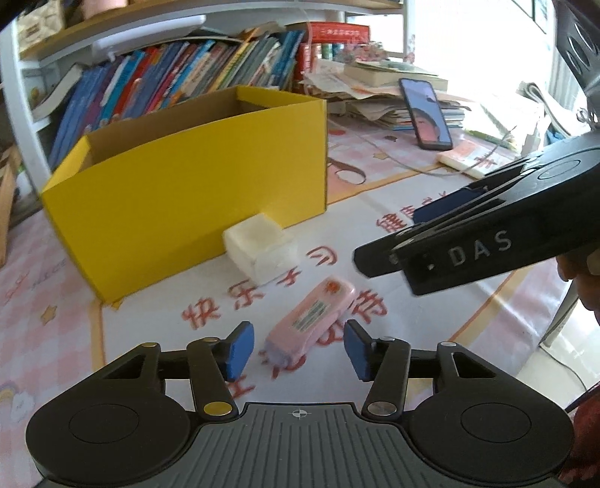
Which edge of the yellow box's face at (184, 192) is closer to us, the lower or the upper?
upper
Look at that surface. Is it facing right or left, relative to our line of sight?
right
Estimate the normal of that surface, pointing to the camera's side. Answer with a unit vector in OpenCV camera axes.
[0.52, 0.54, -0.66]
